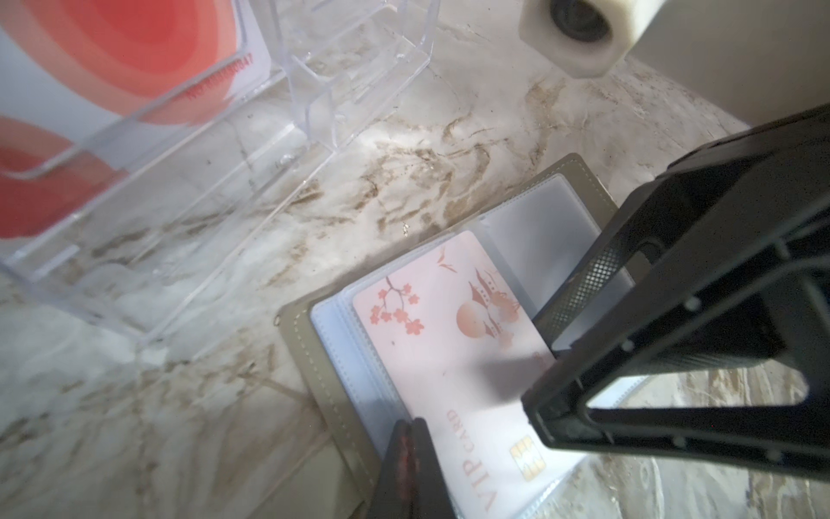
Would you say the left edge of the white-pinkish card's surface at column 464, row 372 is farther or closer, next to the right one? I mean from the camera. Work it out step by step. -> Normal (right, down, forward): [0.13, -0.31, -0.94]
Result: Closer
